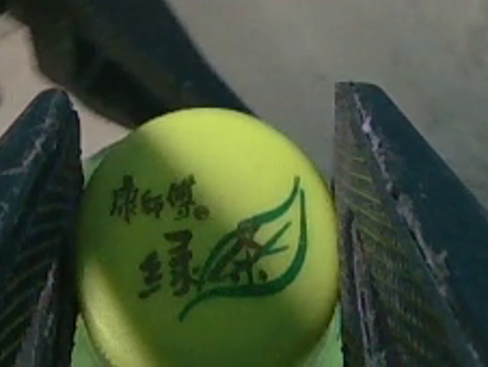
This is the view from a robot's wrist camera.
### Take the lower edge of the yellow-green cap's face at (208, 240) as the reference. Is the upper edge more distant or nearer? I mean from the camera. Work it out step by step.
Normal (right, down, forward): [0.09, -0.25, -0.96]
Result: more distant

